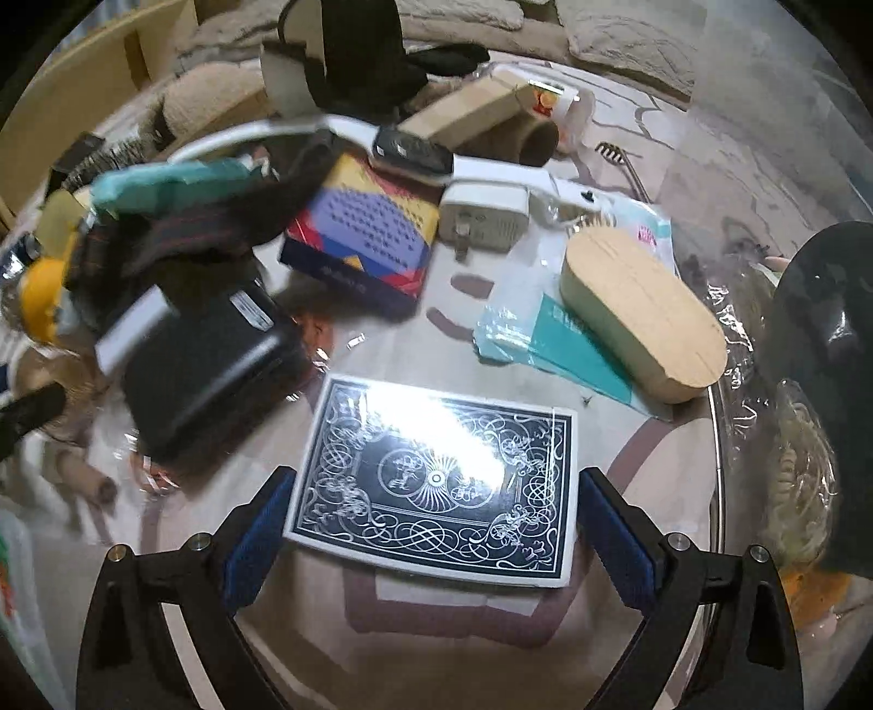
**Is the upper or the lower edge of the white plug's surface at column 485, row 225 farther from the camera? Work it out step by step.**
Normal (right, down, forward): x=-0.11, y=0.62, z=-0.78
Result: The lower edge.

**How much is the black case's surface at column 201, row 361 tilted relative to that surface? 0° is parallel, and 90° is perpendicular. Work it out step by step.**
Normal (right, down, forward): x=0.11, y=-0.53, z=-0.84
Other normal: x=-0.11, y=0.62, z=-0.78
Result: 71°.

